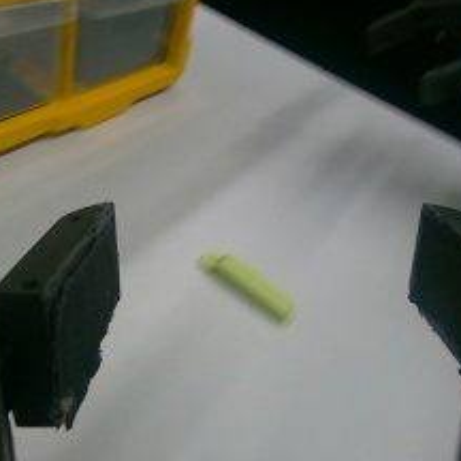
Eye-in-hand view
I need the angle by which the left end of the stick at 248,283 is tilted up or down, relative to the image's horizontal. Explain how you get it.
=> Ends: left 204,252; right 293,315
Result: 35 degrees up.
